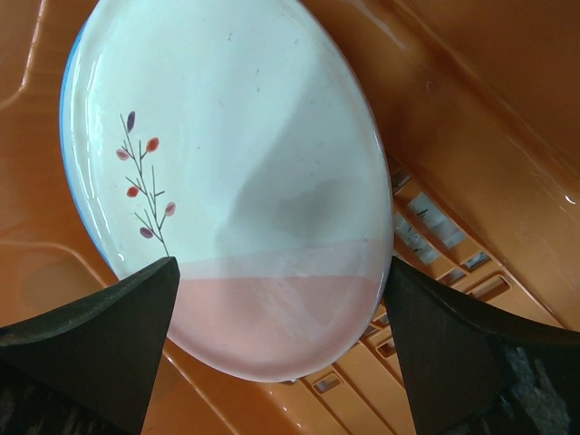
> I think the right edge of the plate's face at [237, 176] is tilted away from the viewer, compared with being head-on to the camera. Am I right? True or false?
False.
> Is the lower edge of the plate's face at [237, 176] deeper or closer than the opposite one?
Deeper.
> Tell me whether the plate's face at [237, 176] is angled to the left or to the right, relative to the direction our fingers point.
Left.
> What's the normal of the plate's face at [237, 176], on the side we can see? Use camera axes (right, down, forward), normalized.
x=-0.56, y=0.26, z=-0.79
